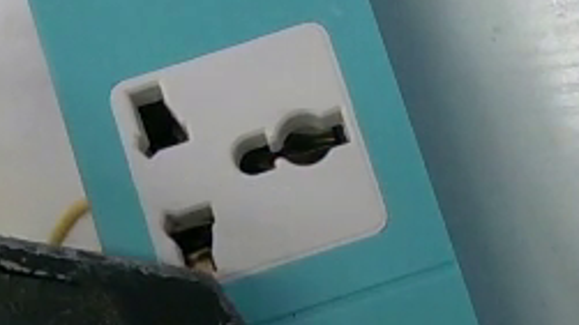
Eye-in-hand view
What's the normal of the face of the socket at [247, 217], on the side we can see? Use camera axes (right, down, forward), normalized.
(-0.14, -0.35, -0.92)
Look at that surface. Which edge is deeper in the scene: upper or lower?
Upper.
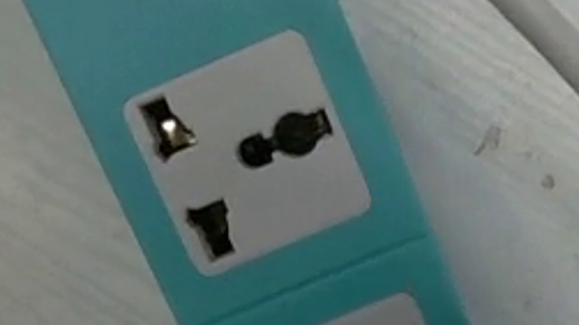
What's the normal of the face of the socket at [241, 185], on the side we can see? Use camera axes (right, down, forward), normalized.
(-0.08, 0.09, -0.99)
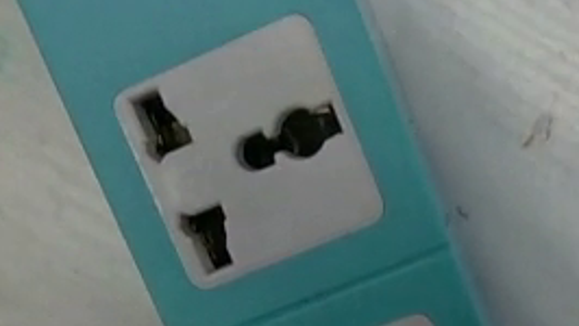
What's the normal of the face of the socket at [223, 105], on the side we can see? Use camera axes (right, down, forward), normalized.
(-0.19, 0.04, -0.98)
